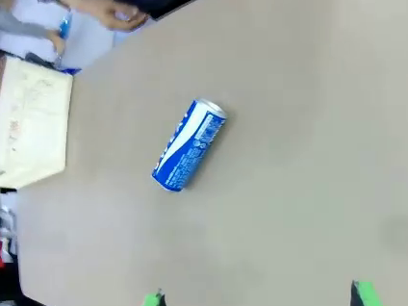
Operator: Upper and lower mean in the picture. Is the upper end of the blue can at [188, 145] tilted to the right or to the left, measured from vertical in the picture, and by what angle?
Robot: to the right by 29 degrees
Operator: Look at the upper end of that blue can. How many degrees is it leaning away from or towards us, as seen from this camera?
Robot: towards us by 17 degrees
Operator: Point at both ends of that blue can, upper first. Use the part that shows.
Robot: [212, 103] and [164, 187]
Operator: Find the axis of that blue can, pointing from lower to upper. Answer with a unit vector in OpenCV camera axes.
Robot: [0.48, -0.83, -0.28]
